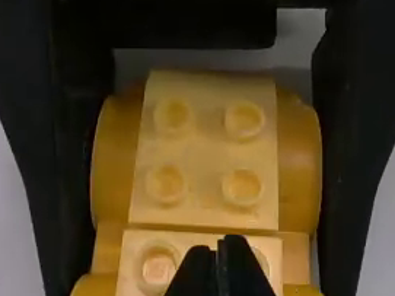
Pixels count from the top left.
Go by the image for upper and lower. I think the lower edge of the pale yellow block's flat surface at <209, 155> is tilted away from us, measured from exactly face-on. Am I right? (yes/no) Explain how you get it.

Normal (right, down, forward): x=0.00, y=-0.40, z=-0.92
Result: no

